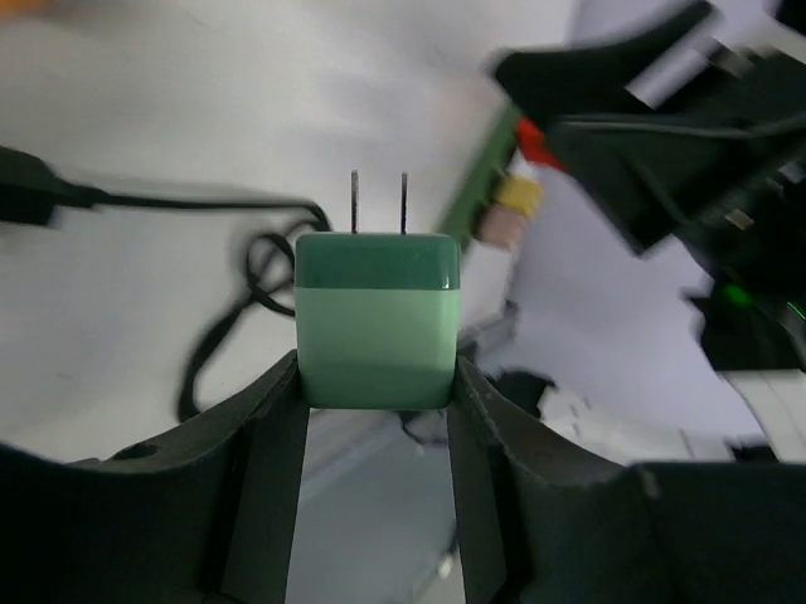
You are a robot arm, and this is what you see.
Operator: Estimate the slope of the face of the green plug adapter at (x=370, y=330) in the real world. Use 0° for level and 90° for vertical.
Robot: 60 degrees
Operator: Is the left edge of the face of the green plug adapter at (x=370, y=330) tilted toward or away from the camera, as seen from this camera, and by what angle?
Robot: Away from the camera by 5 degrees
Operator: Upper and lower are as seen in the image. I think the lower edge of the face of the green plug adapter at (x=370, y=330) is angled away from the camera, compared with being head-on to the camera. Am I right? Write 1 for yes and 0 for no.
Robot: 1
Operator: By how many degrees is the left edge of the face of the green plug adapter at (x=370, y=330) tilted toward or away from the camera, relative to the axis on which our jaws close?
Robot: Away from the camera by 1 degree
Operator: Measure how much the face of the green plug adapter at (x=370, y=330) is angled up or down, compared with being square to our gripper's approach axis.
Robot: Up by 40 degrees
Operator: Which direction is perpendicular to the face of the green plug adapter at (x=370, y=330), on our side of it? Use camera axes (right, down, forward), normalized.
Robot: (-0.03, 0.18, -0.98)
